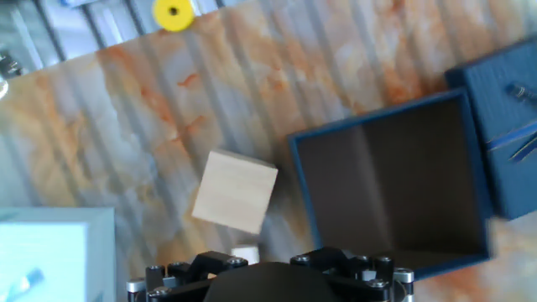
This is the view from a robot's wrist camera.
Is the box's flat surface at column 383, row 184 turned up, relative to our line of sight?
No
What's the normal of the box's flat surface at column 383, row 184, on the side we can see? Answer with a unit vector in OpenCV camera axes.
[0.02, 0.10, -1.00]
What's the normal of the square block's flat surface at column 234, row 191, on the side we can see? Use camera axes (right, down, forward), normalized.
[-0.04, 0.13, -0.99]
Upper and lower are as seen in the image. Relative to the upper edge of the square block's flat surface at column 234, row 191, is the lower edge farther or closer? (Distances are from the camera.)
Farther
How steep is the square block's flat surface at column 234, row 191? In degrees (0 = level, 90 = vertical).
4°
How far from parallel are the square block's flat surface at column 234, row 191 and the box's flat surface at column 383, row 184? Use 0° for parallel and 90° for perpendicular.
4°
